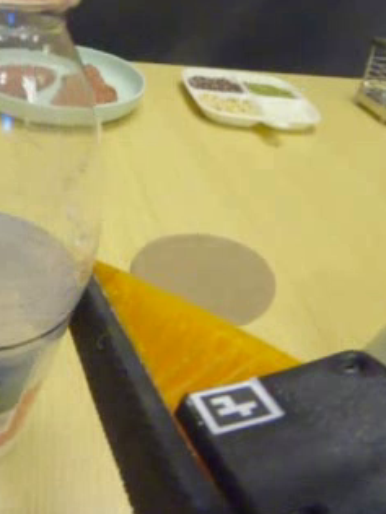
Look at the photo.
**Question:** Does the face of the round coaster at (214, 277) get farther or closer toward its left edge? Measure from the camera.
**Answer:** closer

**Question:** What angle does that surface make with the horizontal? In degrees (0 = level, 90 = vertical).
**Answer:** 5 degrees

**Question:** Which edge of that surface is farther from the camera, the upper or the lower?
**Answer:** upper

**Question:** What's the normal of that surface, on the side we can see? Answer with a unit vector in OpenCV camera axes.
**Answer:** x=0.34, y=-0.69, z=-0.64

